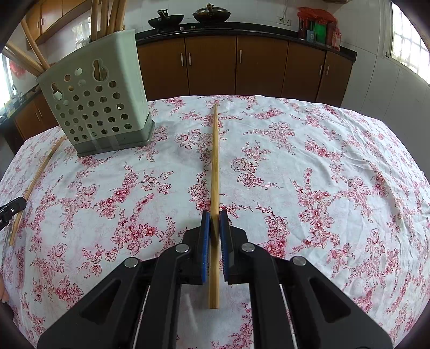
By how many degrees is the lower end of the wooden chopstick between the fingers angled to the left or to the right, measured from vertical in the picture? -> 0°
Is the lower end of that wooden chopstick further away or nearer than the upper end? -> nearer
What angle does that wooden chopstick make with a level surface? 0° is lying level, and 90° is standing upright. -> 0°
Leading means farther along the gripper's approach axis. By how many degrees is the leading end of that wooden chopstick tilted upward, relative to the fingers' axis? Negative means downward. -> 34
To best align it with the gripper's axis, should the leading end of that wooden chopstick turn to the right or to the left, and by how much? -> turn it 1° left
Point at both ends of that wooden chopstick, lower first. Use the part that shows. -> x=214, y=308 and x=215, y=103
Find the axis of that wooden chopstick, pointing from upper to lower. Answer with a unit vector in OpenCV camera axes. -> x=-0.01, y=0.75, z=-0.66
